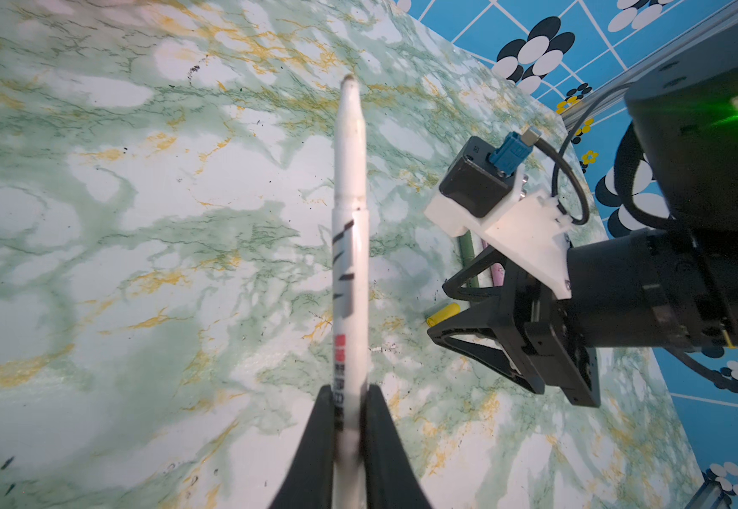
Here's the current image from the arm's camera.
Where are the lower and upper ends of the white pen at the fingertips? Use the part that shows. column 348, row 508 and column 352, row 74
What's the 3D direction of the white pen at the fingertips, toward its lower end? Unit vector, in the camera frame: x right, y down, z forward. [-0.02, 0.99, 0.15]
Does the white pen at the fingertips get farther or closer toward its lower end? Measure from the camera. Farther
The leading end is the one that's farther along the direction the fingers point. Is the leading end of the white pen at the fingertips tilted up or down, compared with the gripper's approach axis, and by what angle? 69° up
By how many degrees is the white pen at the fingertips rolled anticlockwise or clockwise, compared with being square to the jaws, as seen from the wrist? 1° clockwise
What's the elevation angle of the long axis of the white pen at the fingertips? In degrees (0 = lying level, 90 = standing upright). 24°
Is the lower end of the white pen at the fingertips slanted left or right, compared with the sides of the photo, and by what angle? 0°
